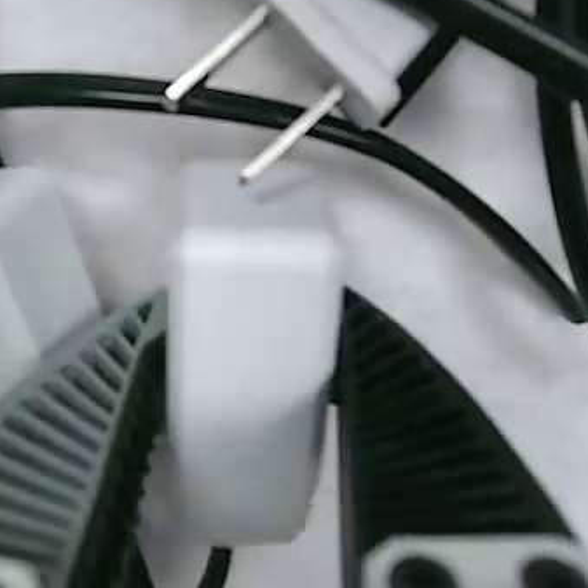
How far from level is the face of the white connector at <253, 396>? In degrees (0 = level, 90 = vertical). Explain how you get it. Normal (right, down, forward): (0.03, 0.54, -0.84)
Up: (0.00, 0.49, -0.87)
Result: 3 deg
